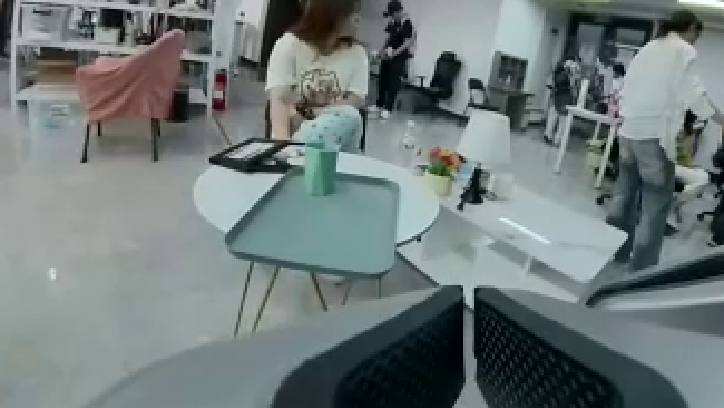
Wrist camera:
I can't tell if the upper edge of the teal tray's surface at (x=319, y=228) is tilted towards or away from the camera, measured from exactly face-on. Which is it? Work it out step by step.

Normal (right, down, forward): (0.09, -0.90, -0.42)
Result: Away from the camera.

